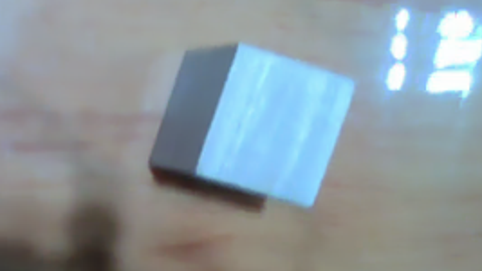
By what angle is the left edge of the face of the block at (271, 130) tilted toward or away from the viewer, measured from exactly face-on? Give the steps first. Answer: Normal (right, down, forward): [0.42, 0.04, -0.91]
Result: 27 degrees toward the viewer
